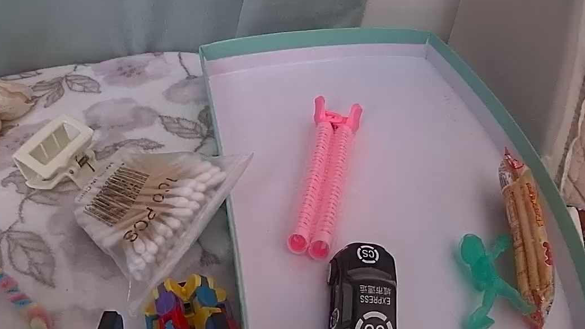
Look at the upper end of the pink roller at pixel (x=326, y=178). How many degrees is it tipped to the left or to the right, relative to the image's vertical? 11 degrees to the right
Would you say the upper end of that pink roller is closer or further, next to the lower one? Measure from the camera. further
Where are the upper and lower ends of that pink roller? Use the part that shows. (x=338, y=100) and (x=308, y=256)
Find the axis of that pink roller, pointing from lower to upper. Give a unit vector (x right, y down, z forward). x=0.21, y=-0.72, z=0.66
